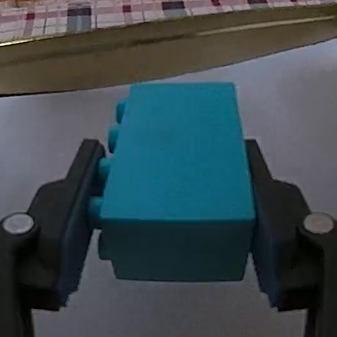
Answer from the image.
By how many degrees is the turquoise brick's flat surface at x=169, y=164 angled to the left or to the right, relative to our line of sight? 4° left.
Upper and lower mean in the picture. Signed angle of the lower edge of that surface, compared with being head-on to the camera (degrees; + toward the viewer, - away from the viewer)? 45
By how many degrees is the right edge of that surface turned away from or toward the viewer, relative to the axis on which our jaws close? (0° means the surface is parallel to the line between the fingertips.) 4° toward.
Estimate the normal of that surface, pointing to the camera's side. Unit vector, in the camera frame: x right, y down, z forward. [-0.05, -0.70, -0.72]
